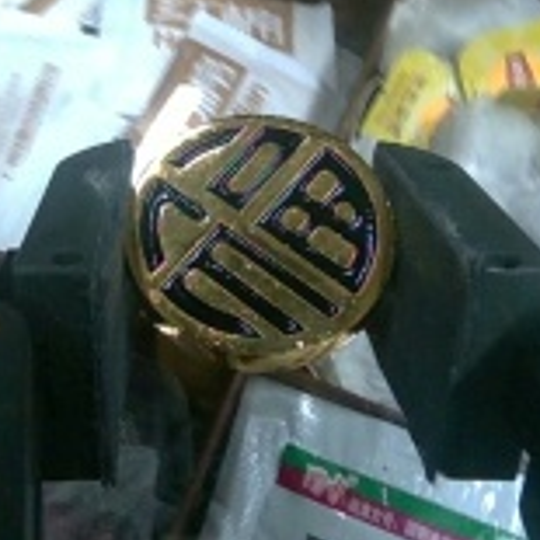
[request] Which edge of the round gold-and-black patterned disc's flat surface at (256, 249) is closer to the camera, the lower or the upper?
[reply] Lower.
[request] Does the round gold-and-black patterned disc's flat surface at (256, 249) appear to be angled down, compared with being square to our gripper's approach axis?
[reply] No.
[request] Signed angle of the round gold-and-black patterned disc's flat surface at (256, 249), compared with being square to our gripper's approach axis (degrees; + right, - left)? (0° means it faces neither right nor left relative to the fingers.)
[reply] -6
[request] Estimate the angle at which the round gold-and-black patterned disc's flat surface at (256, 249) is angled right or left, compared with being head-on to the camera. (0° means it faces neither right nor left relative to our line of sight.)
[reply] Right by 1°.
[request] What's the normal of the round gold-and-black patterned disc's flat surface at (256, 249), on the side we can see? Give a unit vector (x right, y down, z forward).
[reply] (0.03, -0.25, -0.97)
